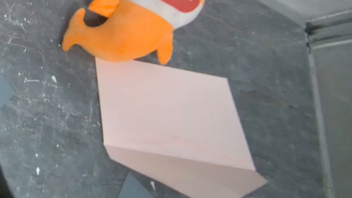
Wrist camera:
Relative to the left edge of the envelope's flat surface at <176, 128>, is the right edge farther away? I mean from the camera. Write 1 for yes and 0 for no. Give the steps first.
Normal (right, down, forward): [0.69, -0.16, -0.71]
Result: 1
